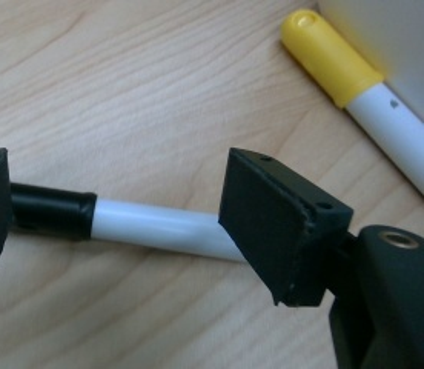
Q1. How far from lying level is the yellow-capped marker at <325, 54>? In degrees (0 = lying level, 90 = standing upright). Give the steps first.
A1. Ends: lower <364, 94>; upper <288, 17>
Axis, upper to lower (right, down, forward): [0.53, 0.83, -0.18]
Up: [0.28, -0.34, -0.90]
Result: 2°.

